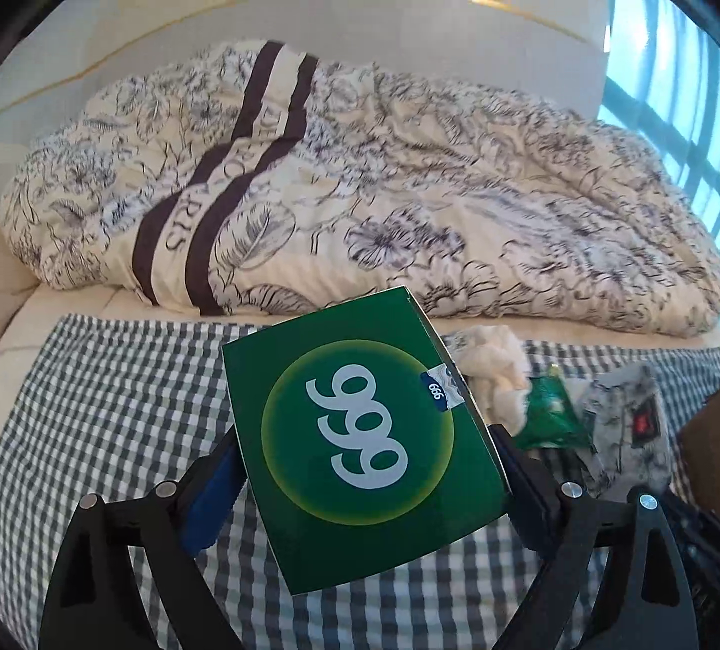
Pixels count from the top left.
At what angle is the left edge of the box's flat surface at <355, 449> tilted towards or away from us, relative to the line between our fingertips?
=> away by 2 degrees
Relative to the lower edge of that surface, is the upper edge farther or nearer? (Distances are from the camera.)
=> farther
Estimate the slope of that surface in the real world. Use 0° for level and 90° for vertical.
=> 11 degrees
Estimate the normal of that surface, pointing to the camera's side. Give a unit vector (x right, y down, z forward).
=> [-0.04, -0.52, -0.85]
